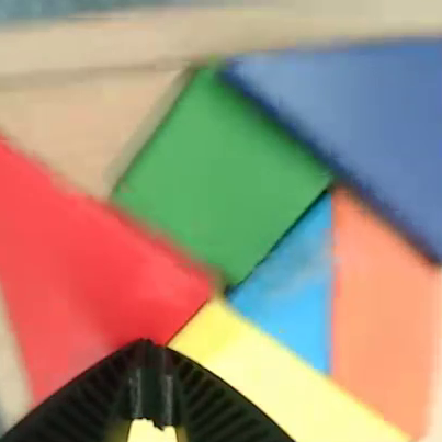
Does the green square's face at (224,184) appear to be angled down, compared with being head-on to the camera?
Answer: Yes
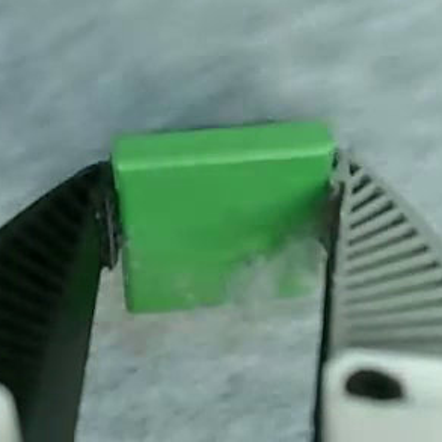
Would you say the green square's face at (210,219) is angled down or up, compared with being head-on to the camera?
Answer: Down
